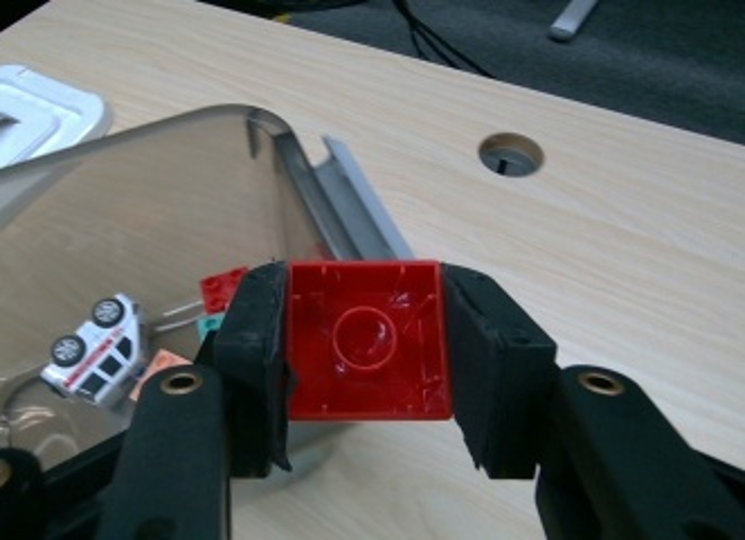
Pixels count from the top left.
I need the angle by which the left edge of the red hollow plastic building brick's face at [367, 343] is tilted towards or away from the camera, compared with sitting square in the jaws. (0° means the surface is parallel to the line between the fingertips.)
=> 5 deg away from the camera.
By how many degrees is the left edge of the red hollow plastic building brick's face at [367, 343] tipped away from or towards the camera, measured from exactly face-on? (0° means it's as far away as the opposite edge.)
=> 0 deg.
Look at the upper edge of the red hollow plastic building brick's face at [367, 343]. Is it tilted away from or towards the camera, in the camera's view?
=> Away from the camera.
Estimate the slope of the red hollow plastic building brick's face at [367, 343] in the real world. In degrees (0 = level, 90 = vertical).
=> 12 deg.
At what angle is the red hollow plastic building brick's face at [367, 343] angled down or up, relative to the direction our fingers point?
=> 40 deg up.
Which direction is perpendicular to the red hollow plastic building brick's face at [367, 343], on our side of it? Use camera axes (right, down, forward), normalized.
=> x=0.01, y=-0.37, z=-0.93
